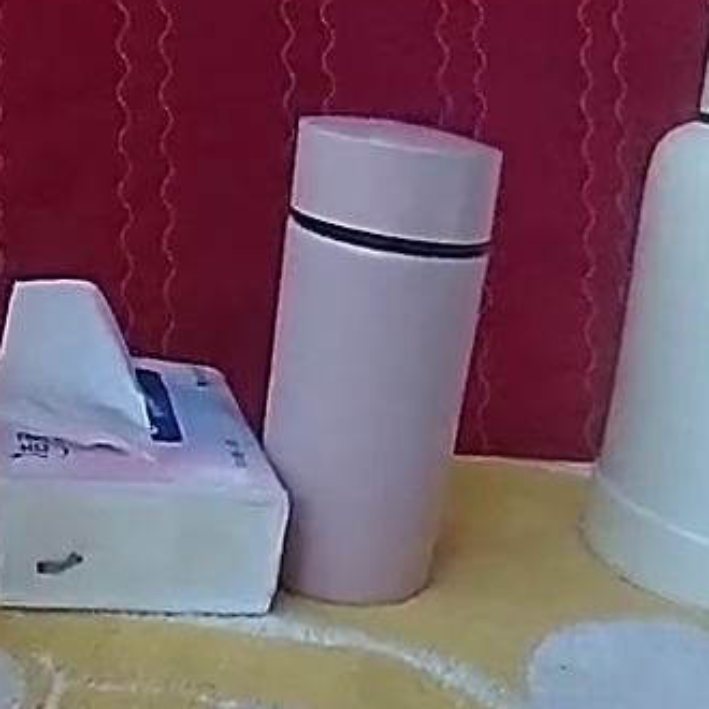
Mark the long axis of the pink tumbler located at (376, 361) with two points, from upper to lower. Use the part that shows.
(395, 119) and (349, 605)
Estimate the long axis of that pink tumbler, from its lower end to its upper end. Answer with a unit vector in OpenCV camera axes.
(0.10, -0.95, -0.29)
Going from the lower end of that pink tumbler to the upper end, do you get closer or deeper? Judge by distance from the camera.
closer
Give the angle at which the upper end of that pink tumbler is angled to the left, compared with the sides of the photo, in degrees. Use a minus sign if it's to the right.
-5
